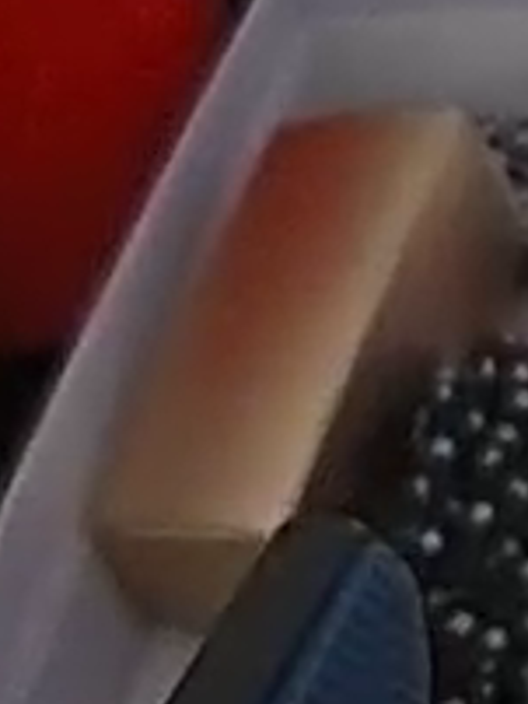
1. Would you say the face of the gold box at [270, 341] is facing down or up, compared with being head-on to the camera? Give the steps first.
Normal (right, down, forward): x=-0.47, y=-0.62, z=-0.63
Result: Up
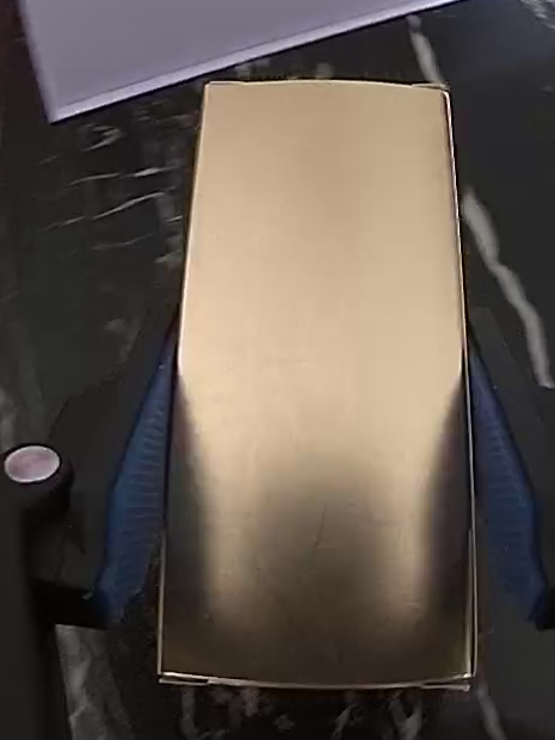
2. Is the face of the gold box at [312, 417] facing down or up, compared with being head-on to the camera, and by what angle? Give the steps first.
Normal (right, down, forward): x=-0.04, y=-0.18, z=-0.98
Result: 7° up
